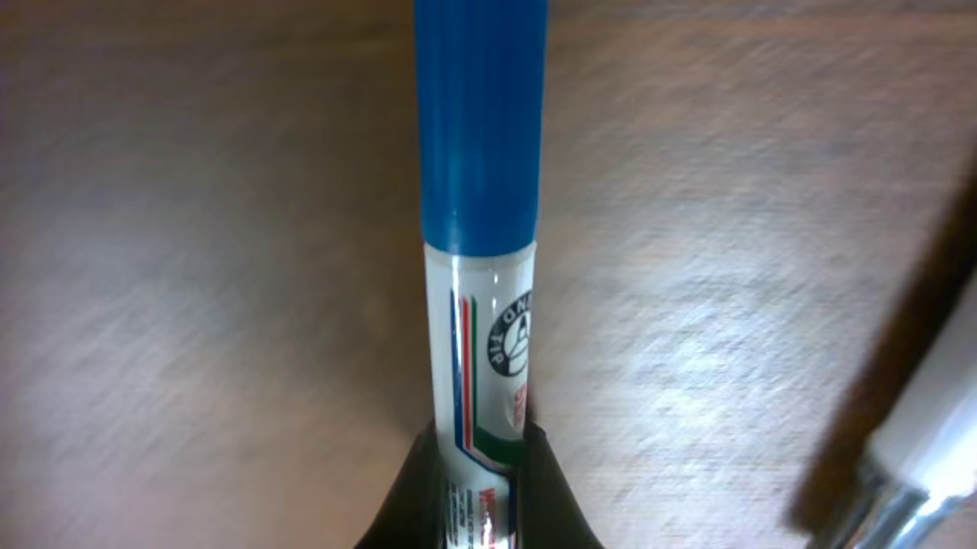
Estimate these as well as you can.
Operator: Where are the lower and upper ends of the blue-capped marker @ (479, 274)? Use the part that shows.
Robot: (480, 548) and (477, 0)
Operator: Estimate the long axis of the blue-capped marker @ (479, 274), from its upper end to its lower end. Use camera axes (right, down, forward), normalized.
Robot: x=0.00, y=0.92, z=0.38
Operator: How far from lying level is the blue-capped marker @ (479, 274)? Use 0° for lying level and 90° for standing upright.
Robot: 9 degrees.
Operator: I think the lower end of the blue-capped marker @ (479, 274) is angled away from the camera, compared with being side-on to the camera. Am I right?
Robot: Yep.
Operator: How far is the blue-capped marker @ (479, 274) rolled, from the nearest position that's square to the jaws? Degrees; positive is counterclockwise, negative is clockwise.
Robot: 0
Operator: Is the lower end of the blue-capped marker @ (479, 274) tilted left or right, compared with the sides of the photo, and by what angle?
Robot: 0 degrees.
